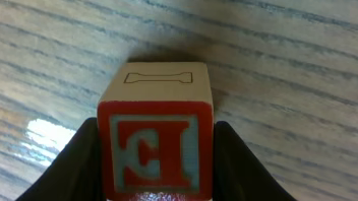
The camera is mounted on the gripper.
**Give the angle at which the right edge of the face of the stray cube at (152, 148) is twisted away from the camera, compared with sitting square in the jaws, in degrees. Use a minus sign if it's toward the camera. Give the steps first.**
Normal (right, down, forward): x=0.00, y=0.28, z=-0.96
Line between the fingertips: x=1.00, y=0.00, z=0.03
Result: -1

